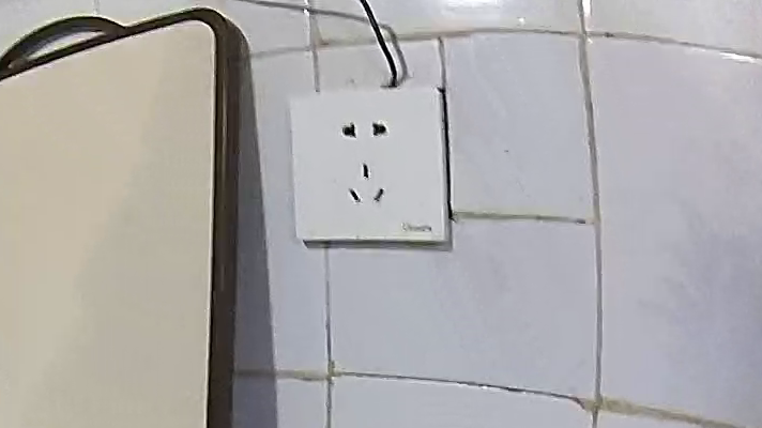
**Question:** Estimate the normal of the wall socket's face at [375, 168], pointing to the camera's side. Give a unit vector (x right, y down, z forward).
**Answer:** [-0.33, -0.13, -0.93]

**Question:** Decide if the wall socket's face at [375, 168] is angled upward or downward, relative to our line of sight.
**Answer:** Up.

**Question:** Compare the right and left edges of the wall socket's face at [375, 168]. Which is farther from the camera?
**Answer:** Left.

